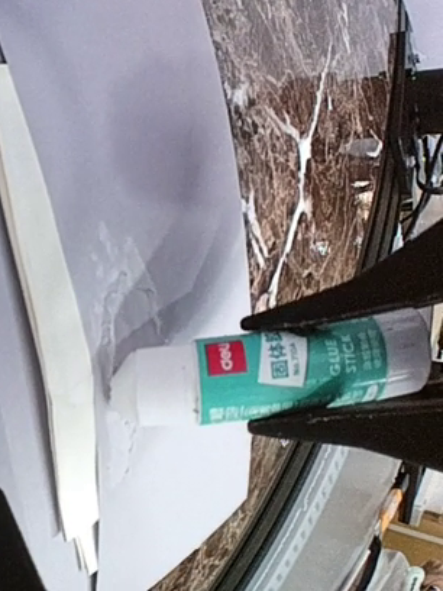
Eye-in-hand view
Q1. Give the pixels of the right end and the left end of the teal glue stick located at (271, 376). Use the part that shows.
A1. (431, 349) and (111, 391)

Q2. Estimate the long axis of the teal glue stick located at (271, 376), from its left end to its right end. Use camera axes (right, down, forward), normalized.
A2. [0.99, -0.10, 0.12]

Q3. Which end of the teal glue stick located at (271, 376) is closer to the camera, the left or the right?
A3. Left.

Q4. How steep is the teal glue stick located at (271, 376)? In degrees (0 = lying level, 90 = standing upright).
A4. 50 deg.

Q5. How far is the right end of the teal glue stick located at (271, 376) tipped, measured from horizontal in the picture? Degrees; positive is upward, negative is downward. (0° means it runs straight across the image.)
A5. 7

